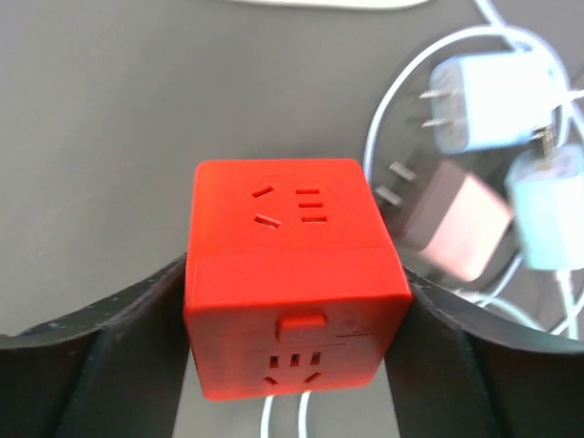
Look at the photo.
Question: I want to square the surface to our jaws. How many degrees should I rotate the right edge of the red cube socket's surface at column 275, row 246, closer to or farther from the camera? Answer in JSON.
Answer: {"turn": "closer", "degrees": 4}

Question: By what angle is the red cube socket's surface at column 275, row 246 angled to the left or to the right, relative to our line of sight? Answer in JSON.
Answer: {"direction": "right", "degrees": 3}

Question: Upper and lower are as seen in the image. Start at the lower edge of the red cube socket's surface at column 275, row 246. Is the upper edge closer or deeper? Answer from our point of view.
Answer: Deeper.

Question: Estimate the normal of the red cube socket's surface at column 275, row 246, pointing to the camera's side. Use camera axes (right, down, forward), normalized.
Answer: (0.08, -0.69, -0.72)

